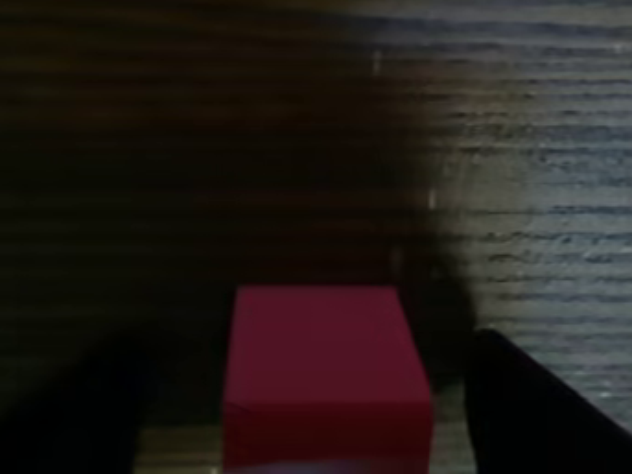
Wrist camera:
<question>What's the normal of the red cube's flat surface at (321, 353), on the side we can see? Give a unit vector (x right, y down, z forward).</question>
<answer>x=0.03, y=-0.89, z=-0.46</answer>
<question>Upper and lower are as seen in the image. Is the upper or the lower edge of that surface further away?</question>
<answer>Upper</answer>
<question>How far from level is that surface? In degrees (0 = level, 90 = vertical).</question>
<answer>87°</answer>
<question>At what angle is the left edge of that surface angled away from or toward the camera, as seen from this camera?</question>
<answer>Toward by 4°</answer>
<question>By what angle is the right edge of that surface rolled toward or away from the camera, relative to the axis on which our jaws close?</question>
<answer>Away by 2°</answer>
